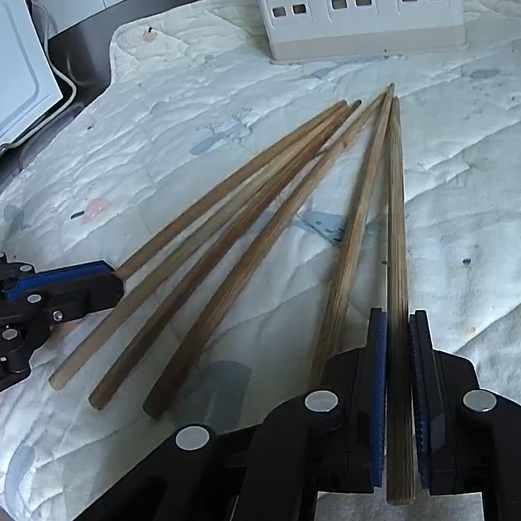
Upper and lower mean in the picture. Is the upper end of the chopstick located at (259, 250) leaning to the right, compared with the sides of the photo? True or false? true
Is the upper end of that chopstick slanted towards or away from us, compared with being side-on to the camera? away from us
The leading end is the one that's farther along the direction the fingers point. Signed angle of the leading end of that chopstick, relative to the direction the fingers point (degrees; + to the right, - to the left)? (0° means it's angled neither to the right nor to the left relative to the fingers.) 24
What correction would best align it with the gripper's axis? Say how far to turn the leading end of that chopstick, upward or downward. turn it downward by 31°
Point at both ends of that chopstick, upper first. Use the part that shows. (383, 93) and (147, 413)
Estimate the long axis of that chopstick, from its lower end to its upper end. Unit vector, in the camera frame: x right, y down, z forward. [0.53, -0.72, 0.44]
